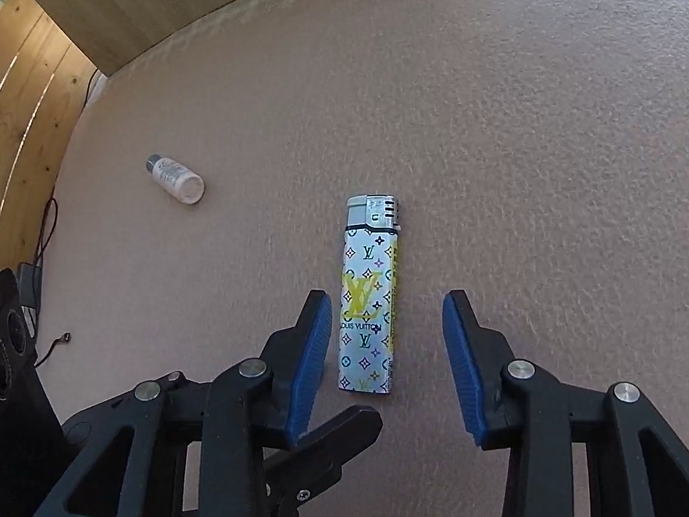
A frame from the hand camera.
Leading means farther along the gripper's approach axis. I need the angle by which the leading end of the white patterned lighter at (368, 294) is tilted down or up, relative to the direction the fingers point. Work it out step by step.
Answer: Ends: upper (373, 194); lower (363, 394)
Axis, lower to upper (right, down, forward): (0.07, -0.98, 0.18)
Fingers: (0.11, -0.39, 0.92)
Result: Up by 56 deg
